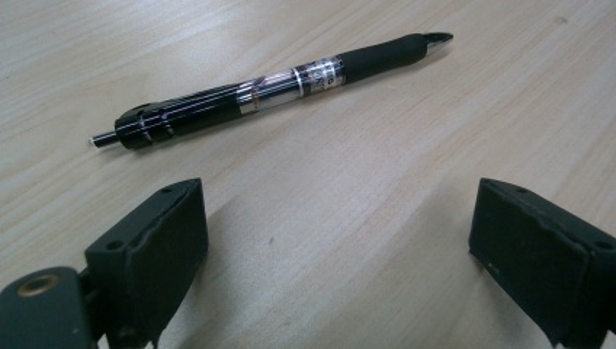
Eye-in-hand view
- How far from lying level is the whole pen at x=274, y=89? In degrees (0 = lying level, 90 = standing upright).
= 0°
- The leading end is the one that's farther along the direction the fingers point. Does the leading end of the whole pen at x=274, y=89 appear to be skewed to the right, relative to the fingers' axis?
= yes
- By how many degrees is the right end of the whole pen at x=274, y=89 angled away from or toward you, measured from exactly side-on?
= away by 12°
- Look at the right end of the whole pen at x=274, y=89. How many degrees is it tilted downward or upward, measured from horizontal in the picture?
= up by 16°
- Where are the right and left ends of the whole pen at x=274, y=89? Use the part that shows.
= x=452, y=38 and x=91, y=143
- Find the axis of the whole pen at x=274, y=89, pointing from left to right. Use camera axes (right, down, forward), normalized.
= [0.93, -0.32, 0.17]
